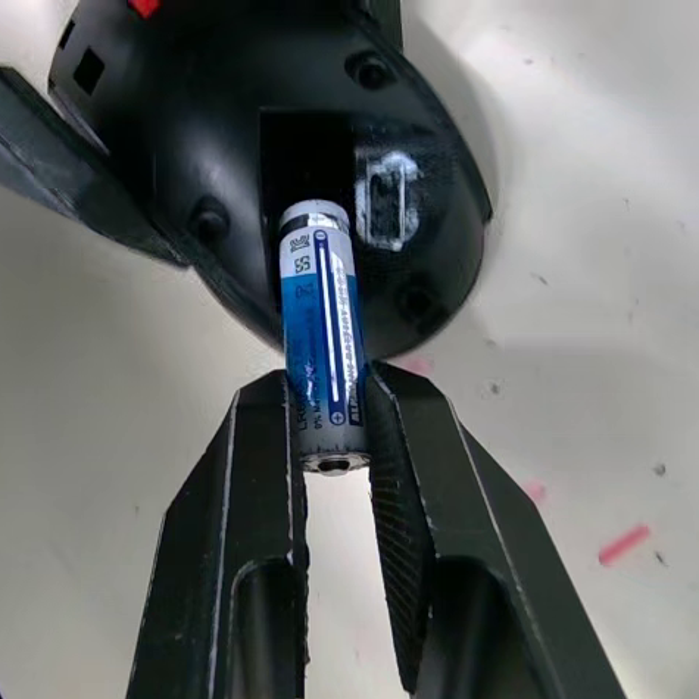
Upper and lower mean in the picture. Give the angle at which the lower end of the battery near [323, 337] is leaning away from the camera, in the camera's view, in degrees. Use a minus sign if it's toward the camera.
-26
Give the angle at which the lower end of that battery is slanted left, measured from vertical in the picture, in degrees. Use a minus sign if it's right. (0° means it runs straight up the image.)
-6
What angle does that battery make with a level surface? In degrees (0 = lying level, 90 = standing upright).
19 degrees
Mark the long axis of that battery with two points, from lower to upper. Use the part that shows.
[336, 474] and [309, 200]
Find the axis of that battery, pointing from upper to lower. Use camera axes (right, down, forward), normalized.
x=0.11, y=0.92, z=-0.39
